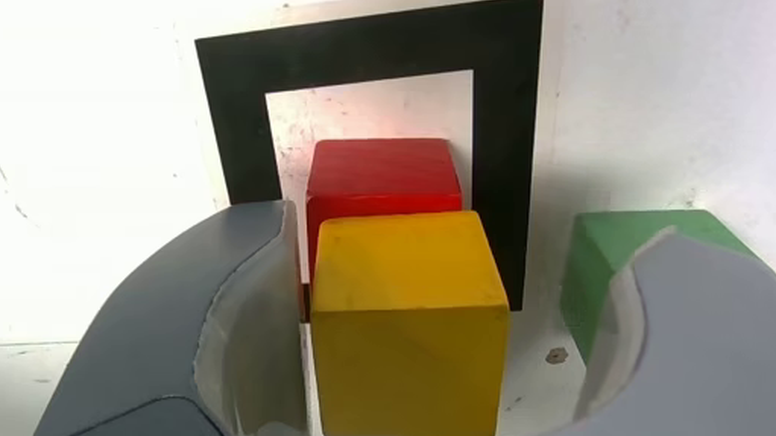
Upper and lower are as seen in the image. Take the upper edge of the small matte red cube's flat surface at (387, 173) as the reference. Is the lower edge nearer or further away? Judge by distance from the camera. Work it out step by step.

Normal (right, down, forward): [0.00, -0.88, -0.48]
Result: nearer

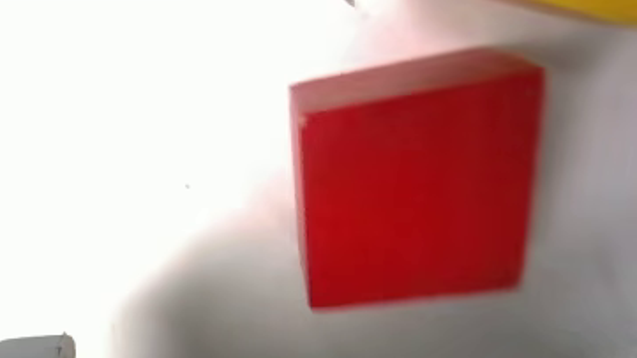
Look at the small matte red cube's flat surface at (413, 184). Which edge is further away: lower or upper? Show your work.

Normal (right, down, forward): [0.12, 0.24, -0.96]
Result: the lower edge

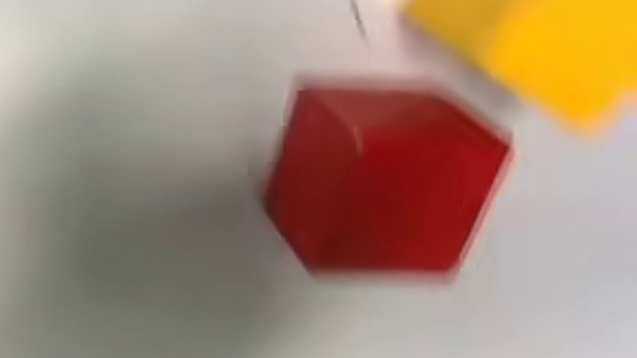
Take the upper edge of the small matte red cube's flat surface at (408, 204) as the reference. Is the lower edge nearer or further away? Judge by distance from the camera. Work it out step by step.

Normal (right, down, forward): [0.39, 0.45, -0.80]
Result: further away

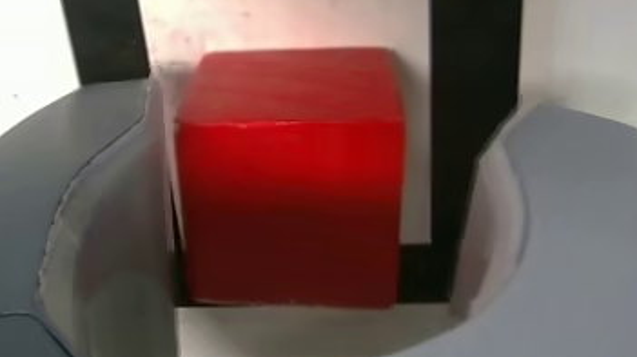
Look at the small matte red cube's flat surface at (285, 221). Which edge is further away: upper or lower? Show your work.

Normal (right, down, forward): [0.02, 0.41, -0.91]
Result: the lower edge

